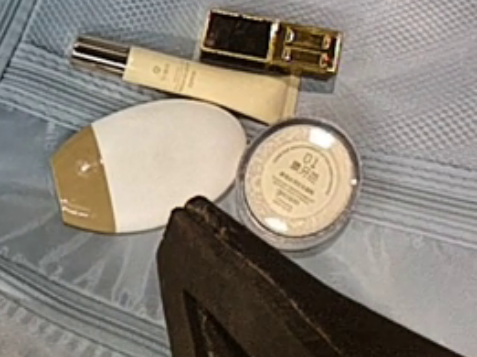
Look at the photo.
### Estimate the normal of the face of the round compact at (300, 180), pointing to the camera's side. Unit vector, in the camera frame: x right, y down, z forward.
x=-0.01, y=-0.22, z=-0.97

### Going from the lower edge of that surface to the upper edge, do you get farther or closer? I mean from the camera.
Farther

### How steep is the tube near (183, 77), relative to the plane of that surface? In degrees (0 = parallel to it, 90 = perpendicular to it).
19 degrees

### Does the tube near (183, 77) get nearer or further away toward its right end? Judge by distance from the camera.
Further away

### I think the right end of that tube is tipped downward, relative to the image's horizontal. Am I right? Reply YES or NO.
YES

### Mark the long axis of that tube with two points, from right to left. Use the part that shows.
(295, 104) and (71, 48)

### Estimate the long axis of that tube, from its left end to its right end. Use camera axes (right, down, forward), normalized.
x=0.93, y=0.24, z=0.28

